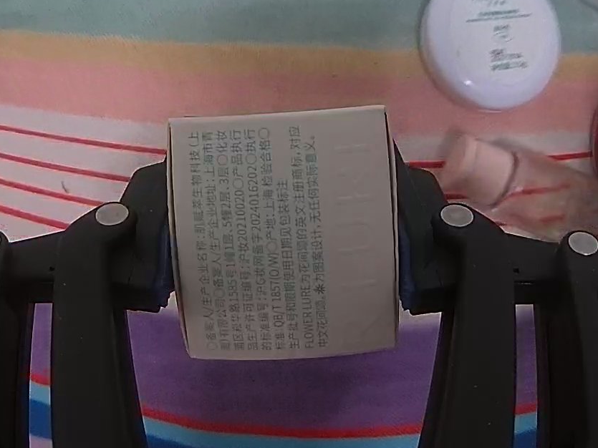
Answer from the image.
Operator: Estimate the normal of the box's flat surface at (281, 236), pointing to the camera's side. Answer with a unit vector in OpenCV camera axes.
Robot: x=-0.02, y=0.16, z=-0.99
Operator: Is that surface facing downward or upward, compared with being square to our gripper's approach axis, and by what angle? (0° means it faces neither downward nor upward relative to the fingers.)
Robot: up by 33 degrees
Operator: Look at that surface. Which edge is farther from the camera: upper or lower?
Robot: lower
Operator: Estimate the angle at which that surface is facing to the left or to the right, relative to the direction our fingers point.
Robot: left by 5 degrees
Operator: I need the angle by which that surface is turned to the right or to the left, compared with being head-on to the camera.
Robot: left by 3 degrees
